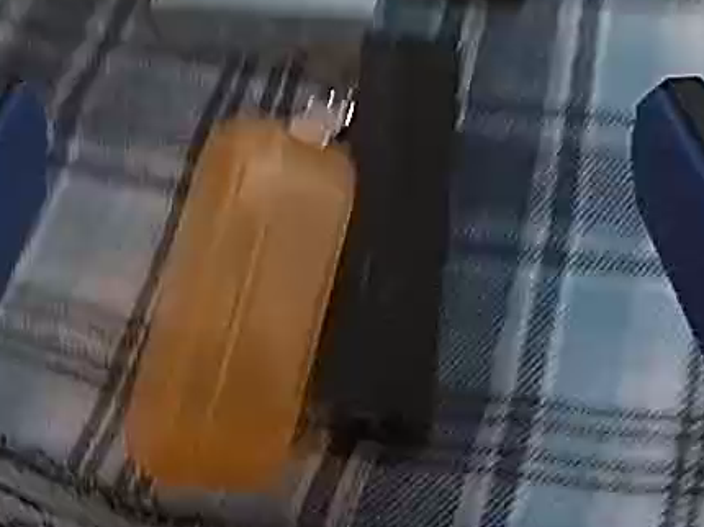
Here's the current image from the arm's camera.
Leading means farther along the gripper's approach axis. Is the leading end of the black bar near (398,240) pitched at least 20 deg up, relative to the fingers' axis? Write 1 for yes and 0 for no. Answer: 1
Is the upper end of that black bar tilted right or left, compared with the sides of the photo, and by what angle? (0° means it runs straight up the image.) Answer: right by 6 deg
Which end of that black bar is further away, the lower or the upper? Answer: the upper end
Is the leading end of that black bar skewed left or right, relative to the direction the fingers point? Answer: right
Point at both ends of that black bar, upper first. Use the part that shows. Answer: (418,25) and (373,453)
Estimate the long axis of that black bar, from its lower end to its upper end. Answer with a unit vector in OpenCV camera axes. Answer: (0.11, -0.94, 0.31)
